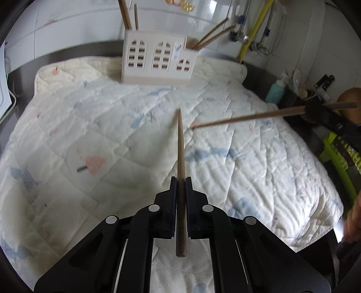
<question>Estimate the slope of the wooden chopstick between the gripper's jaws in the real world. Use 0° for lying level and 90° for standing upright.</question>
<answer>2 degrees</answer>
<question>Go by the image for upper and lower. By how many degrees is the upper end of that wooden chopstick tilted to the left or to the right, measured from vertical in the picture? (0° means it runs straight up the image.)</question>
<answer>0 degrees</answer>
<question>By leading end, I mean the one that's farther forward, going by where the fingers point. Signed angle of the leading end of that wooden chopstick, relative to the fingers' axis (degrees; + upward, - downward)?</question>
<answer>28</answer>
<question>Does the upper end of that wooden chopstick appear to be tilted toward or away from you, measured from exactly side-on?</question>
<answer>Away from me</answer>
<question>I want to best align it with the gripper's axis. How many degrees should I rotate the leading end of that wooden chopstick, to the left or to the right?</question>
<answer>0 degrees</answer>
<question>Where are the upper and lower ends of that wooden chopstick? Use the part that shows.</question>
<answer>180,108 and 181,257</answer>
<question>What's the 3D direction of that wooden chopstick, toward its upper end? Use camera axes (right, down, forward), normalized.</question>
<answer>[0.00, -0.69, 0.73]</answer>
